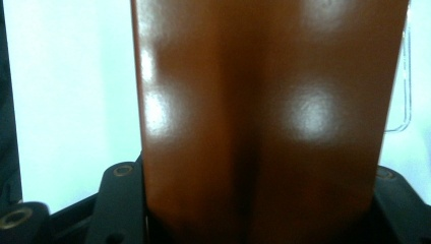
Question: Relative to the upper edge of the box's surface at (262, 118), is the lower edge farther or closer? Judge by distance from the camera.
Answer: farther

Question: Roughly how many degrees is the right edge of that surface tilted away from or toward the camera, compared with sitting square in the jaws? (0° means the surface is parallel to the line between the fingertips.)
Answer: 3° toward the camera

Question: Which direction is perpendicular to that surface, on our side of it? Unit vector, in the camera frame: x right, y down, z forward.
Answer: x=-0.04, y=0.26, z=-0.96

